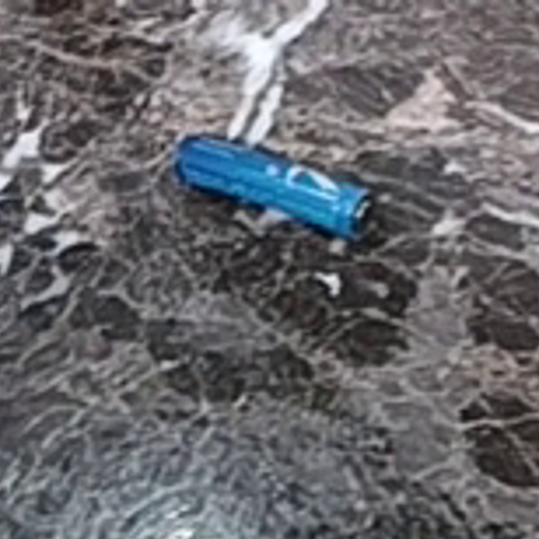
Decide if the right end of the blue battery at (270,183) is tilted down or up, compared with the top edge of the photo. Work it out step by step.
Ends: right (364,216); left (176,152)
Result: Down.
